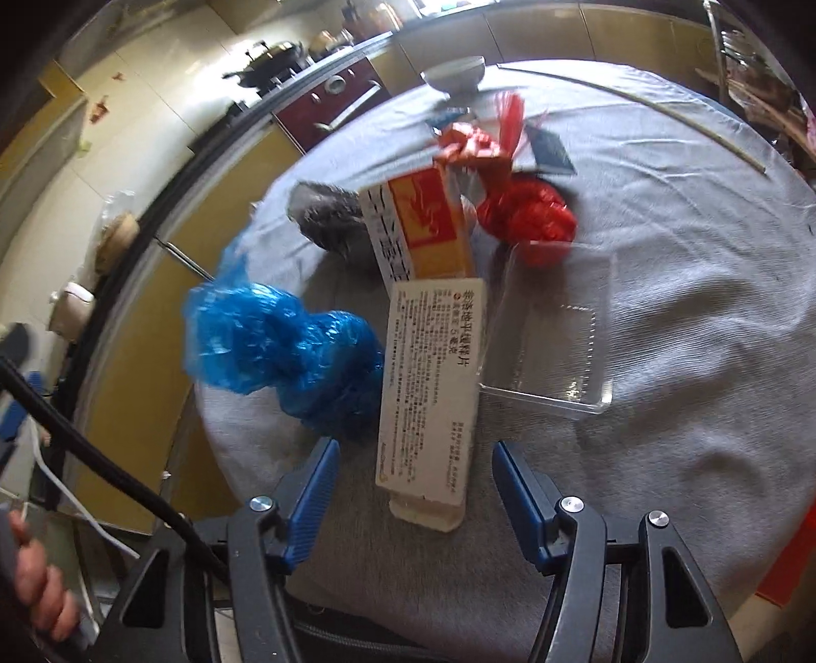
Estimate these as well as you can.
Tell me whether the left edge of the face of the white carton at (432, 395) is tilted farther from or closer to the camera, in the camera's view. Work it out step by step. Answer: Normal (right, down, forward): (-0.48, -0.16, -0.86)
Result: farther
